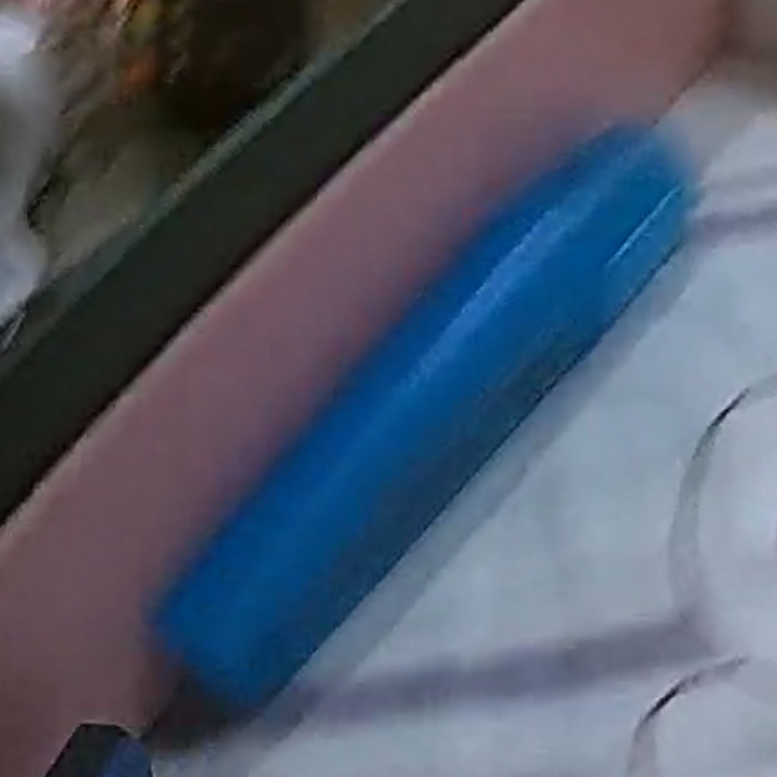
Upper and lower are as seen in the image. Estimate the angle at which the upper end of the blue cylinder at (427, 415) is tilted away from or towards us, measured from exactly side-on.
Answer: 24° away from us.
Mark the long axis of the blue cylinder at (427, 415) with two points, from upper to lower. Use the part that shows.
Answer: (670, 137) and (187, 695)
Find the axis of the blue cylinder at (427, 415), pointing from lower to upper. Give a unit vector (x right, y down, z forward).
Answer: (0.62, -0.69, 0.36)
